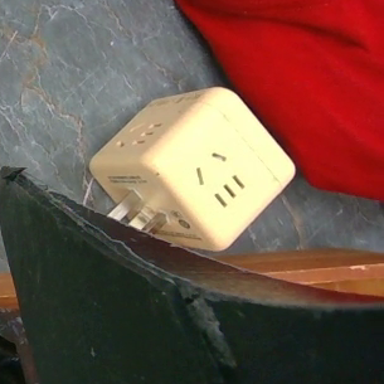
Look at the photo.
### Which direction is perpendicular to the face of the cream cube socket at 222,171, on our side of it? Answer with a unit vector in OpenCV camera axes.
x=0.62, y=-0.01, z=-0.78

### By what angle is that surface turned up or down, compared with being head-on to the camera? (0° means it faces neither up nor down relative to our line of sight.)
up by 3°

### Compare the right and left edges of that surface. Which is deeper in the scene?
right

